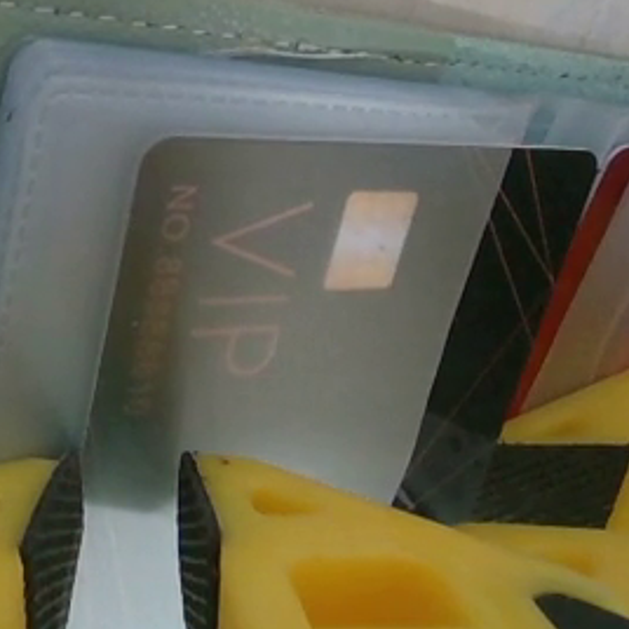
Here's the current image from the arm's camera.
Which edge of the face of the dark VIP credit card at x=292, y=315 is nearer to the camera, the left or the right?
Left.
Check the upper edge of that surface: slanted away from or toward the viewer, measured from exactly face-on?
Toward.
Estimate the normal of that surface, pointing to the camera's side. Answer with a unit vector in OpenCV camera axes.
[0.57, 0.47, -0.67]
